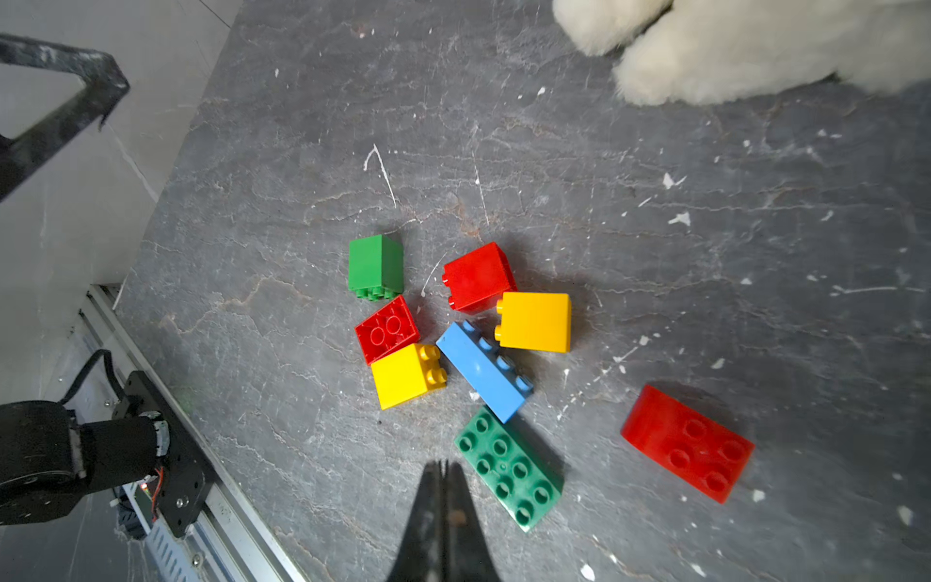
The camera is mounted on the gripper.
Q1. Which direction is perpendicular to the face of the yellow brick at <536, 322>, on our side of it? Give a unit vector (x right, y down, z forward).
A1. [-0.35, -0.17, -0.92]

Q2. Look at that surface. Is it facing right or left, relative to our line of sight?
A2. Left.

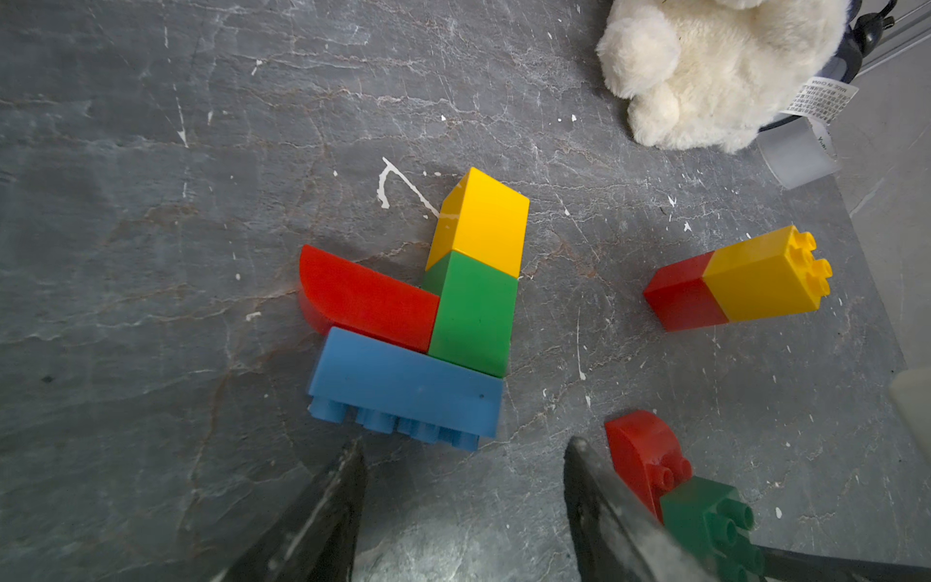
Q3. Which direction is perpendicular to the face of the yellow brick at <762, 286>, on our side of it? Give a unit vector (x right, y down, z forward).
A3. [-0.70, 0.52, -0.49]

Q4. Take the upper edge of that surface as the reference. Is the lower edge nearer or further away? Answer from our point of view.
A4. Further away.

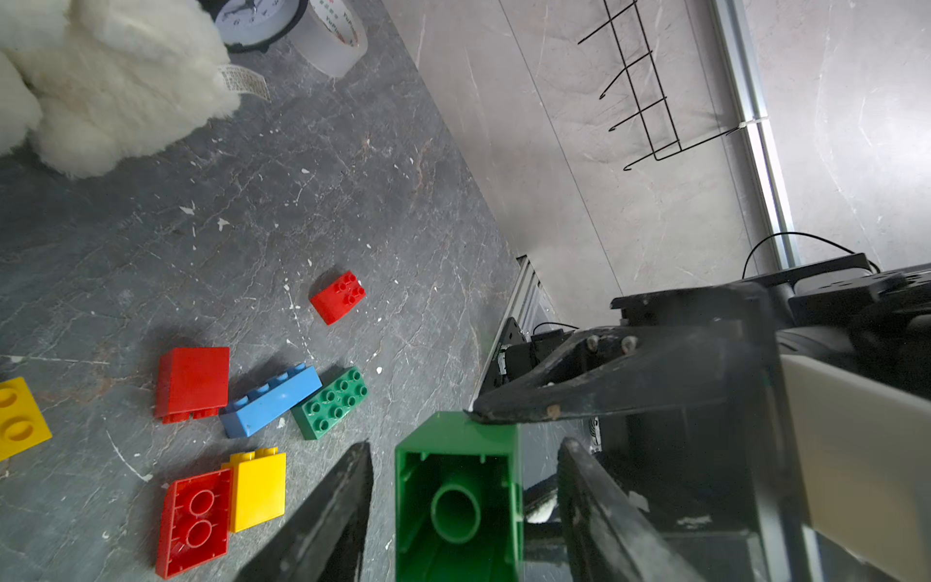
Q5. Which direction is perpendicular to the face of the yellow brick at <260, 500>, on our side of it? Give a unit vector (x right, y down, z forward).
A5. [0.83, -0.25, -0.50]

